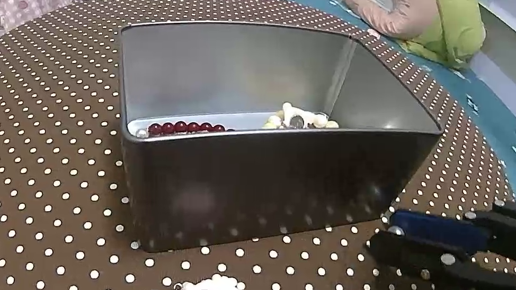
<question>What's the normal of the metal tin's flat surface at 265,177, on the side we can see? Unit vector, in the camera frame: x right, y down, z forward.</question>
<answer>(0.32, 0.68, -0.67)</answer>
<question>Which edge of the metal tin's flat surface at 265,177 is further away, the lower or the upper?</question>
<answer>The lower edge.</answer>
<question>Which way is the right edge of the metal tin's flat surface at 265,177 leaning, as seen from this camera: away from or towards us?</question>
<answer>Away.</answer>
